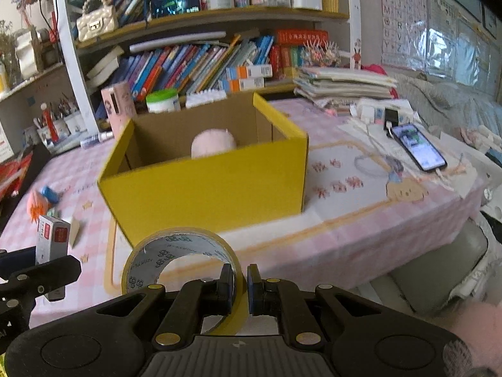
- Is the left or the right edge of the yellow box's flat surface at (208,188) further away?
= Right.
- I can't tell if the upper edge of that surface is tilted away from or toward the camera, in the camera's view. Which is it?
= Toward.
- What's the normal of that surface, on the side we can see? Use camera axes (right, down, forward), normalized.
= (0.26, 0.58, -0.77)
